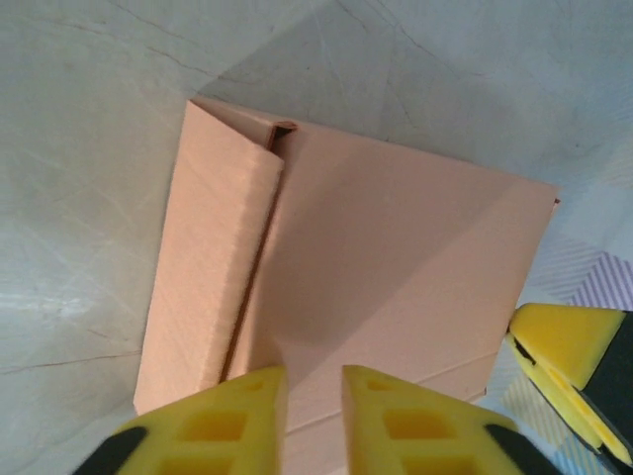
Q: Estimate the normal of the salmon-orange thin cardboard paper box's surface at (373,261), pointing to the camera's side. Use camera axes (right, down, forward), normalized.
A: [0.62, 0.31, -0.72]
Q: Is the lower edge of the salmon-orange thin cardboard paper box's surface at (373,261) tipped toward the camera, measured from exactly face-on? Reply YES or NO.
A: NO
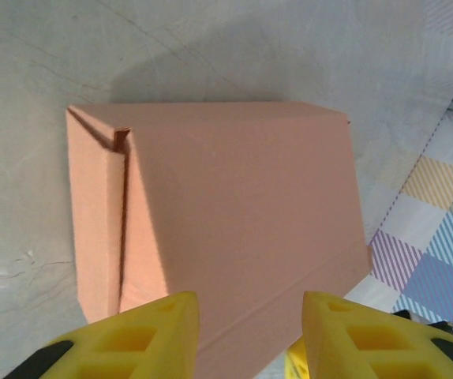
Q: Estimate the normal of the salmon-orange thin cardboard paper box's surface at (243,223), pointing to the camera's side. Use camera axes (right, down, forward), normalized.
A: [0.68, 0.05, -0.73]
